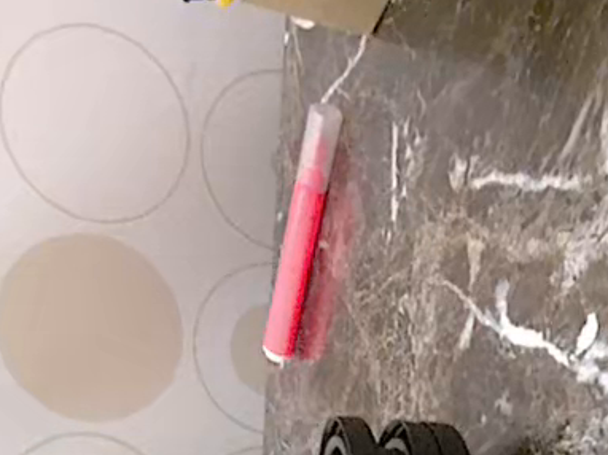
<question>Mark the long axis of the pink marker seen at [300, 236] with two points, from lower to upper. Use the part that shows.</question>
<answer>[275, 363] and [326, 102]</answer>
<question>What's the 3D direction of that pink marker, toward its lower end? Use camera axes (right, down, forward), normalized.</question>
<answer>[-0.22, 0.89, 0.41]</answer>
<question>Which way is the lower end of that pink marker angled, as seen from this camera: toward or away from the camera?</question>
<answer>Away</answer>
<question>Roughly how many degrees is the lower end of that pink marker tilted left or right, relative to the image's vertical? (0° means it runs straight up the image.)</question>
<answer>Left by 11 degrees</answer>
